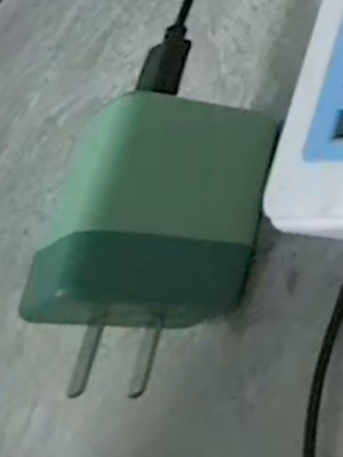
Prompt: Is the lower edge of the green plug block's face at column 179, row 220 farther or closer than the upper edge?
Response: Closer.

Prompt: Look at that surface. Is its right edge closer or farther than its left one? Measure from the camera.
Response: Farther.

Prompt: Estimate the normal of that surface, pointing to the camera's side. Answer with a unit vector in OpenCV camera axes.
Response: (0.39, -0.16, -0.91)

